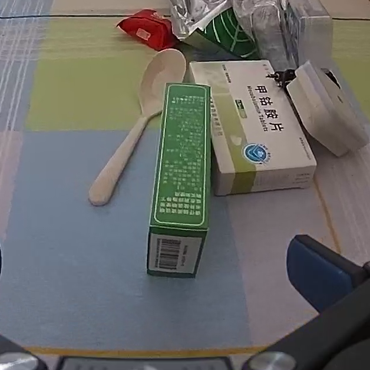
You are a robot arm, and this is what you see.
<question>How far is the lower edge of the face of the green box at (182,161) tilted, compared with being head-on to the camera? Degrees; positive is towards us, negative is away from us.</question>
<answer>40</answer>
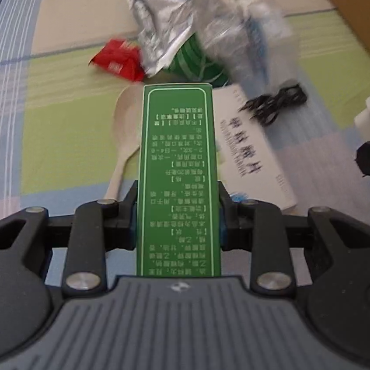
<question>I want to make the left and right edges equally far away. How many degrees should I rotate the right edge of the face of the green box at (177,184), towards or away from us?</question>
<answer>Turn it 2° away from us.</answer>
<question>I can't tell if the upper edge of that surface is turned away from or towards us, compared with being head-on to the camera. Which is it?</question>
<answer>Away from us.</answer>
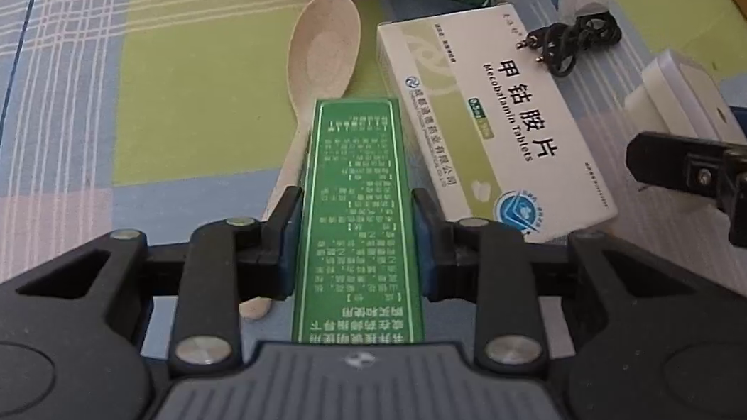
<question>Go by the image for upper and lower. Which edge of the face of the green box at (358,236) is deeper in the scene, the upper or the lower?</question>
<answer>The upper edge.</answer>
